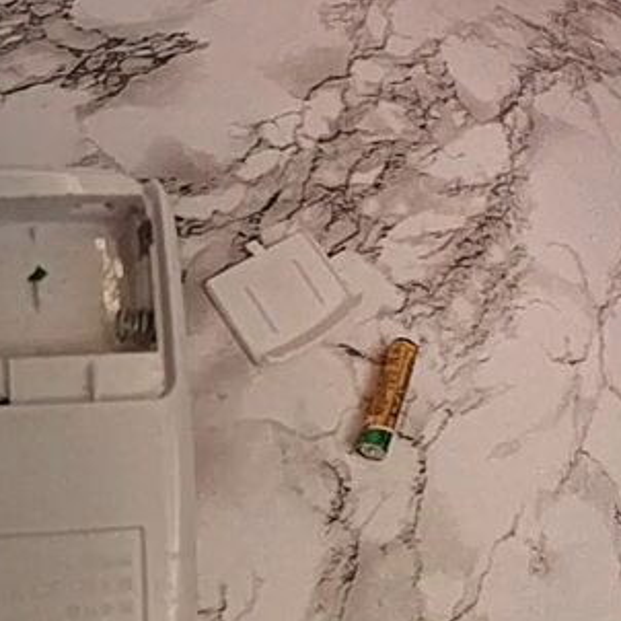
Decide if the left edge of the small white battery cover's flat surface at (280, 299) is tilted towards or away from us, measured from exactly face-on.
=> Towards us.
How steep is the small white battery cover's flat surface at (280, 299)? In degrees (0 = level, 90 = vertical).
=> 1 degree.
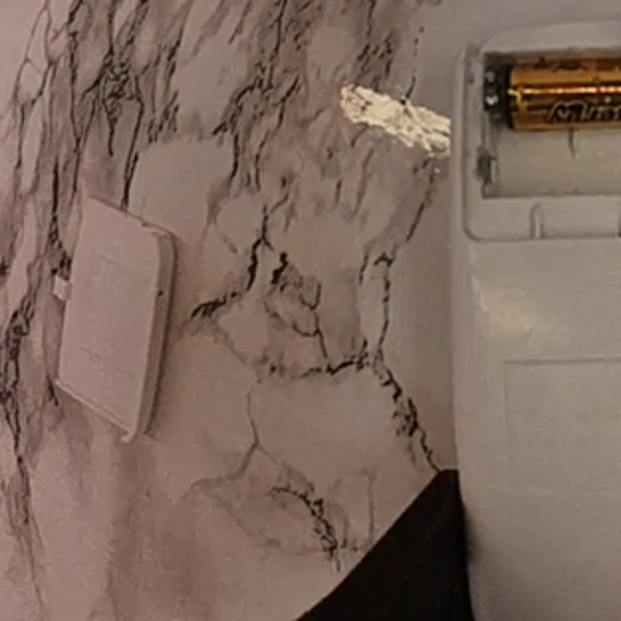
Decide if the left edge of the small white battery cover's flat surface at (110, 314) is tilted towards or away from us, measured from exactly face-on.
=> Away from us.
